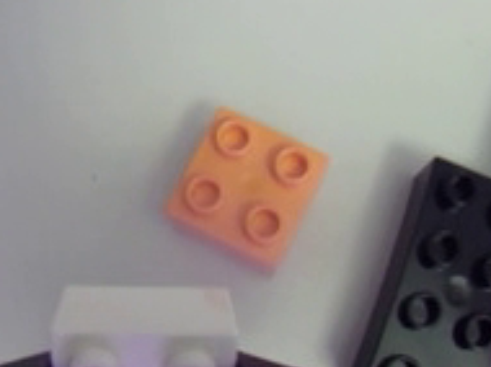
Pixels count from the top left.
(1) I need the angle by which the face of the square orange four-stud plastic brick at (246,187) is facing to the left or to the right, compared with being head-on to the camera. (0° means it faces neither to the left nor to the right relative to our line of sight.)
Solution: 0 degrees
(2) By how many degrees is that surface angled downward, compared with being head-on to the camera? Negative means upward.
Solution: -16
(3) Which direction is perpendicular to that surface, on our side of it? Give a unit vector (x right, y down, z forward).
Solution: (0.00, -0.28, -0.96)
